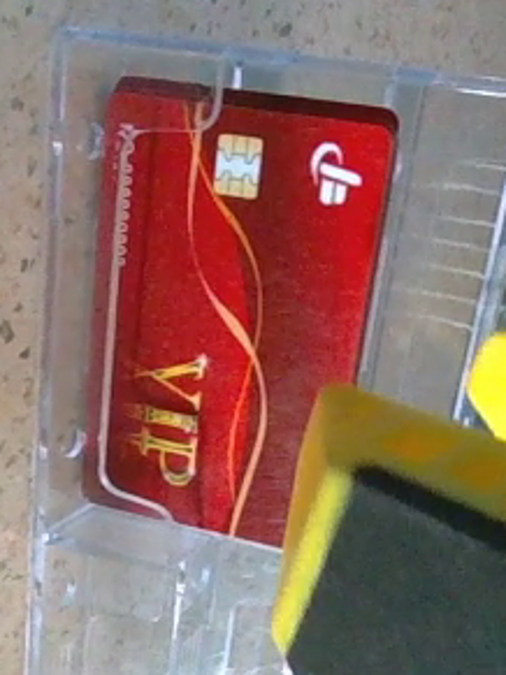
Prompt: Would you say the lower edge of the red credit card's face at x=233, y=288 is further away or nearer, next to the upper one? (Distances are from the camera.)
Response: Further away.

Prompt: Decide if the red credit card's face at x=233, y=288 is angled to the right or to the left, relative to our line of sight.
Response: Left.

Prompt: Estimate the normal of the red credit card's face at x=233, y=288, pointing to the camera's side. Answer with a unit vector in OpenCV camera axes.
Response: x=-0.25, y=0.20, z=-0.95

